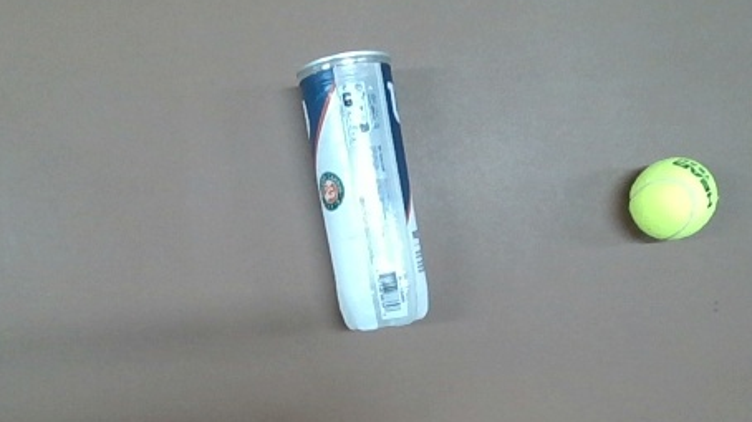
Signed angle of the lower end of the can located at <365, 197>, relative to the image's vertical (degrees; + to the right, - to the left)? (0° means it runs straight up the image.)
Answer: 10
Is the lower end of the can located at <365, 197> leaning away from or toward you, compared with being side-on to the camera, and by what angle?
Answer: toward me by 3 deg
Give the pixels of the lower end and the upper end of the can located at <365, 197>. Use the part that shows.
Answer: <389, 327> and <339, 55>
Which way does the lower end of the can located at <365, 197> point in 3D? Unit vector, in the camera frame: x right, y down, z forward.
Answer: [0.18, 0.98, -0.03]
